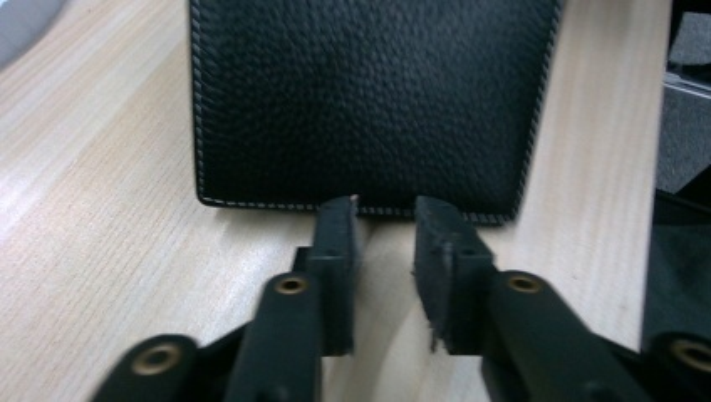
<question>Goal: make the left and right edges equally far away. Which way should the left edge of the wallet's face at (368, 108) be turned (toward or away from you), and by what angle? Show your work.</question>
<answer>Normal (right, down, forward): [0.02, 0.28, -0.96]
Result: turn it 3° away from me</answer>
